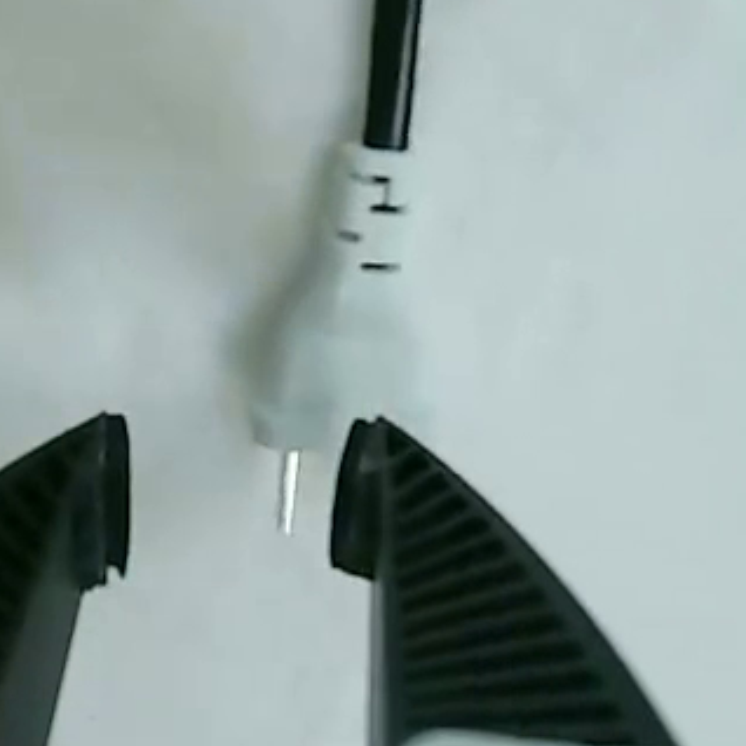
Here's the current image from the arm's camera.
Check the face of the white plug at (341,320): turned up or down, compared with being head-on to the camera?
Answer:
down
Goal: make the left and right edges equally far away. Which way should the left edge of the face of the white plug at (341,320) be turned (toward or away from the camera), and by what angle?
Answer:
turn it 5 degrees away from the camera
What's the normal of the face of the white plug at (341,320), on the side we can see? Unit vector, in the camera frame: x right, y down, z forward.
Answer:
x=0.10, y=0.53, z=-0.84
